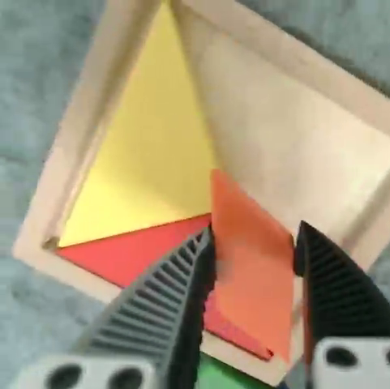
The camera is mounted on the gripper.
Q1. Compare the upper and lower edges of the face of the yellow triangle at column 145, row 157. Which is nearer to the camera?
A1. upper

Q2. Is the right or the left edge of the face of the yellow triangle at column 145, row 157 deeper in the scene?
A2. left

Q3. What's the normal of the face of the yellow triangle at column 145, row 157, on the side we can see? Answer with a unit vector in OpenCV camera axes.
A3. (-0.21, 0.29, -0.93)

